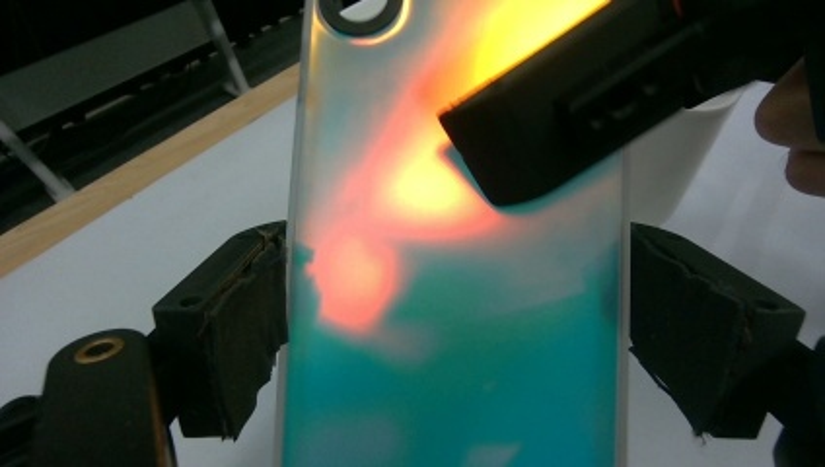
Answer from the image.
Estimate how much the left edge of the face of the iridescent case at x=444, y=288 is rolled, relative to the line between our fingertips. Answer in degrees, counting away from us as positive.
-1
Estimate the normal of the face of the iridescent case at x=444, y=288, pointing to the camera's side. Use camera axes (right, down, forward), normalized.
[0.01, -0.04, -1.00]
